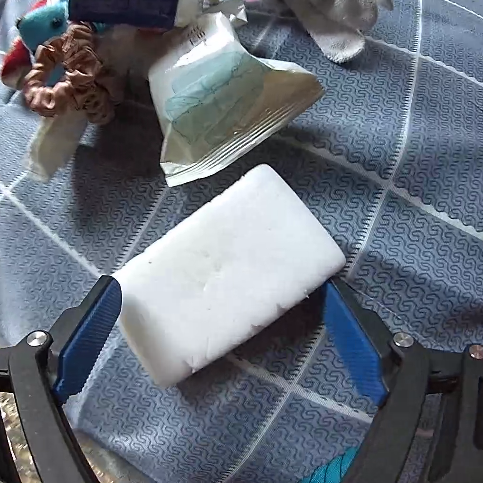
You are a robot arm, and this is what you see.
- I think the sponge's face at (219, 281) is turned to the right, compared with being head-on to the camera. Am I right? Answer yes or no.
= No.
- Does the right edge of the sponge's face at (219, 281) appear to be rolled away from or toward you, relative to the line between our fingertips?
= Toward.
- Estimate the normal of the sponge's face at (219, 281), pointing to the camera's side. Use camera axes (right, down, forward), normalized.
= x=-0.09, y=-0.12, z=-0.99
